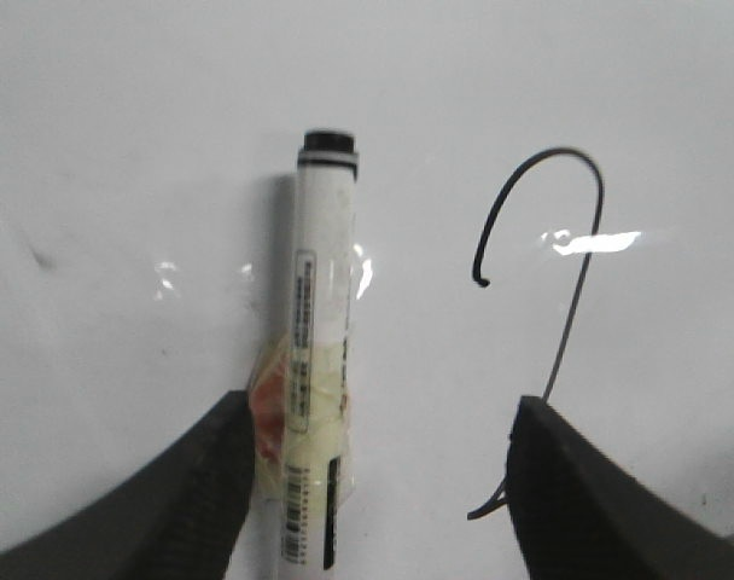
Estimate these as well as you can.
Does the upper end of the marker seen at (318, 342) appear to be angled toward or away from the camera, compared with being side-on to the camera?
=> toward
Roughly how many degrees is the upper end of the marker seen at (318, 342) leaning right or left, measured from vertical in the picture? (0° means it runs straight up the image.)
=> right by 3 deg
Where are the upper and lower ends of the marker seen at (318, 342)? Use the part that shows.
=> (329, 131) and (304, 579)
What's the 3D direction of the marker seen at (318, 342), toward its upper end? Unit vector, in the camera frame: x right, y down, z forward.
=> (0.06, -0.98, -0.17)
